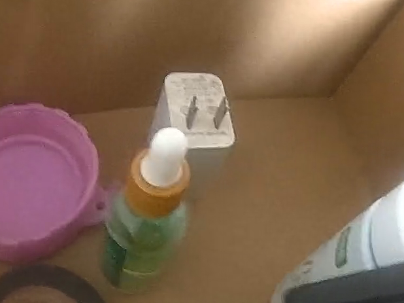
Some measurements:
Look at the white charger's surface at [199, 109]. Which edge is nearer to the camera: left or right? Left
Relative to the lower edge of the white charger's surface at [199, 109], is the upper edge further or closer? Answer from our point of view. Further
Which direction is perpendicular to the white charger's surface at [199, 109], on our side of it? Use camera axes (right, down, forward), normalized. x=0.25, y=-0.54, z=-0.80
